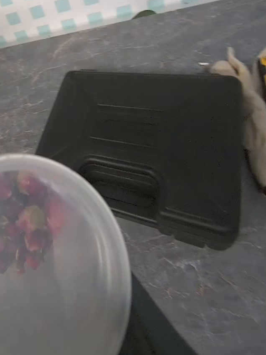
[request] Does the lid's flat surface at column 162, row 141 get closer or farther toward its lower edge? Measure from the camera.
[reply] closer
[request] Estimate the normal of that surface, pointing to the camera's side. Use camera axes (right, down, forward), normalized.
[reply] (-0.08, -0.40, -0.91)
